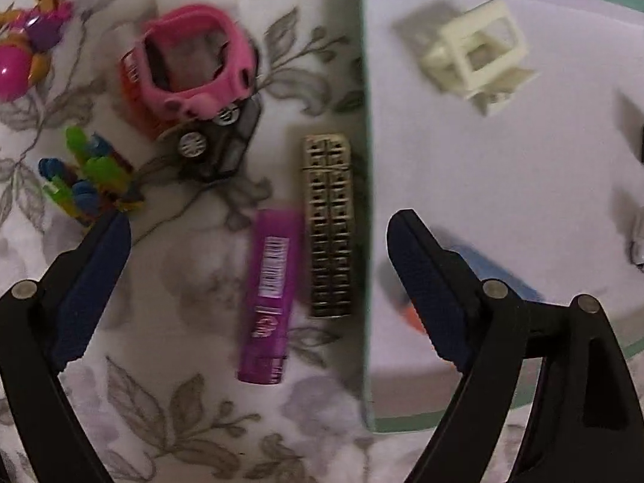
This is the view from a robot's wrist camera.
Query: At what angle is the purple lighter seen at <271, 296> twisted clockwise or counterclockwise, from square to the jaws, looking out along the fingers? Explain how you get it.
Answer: Ends: upper <282, 207>; lower <258, 384>
Axis, lower to upper (right, down, forward): (0.10, -1.00, 0.01)
Fingers: (-0.16, -0.57, 0.81)
Result: 9° clockwise
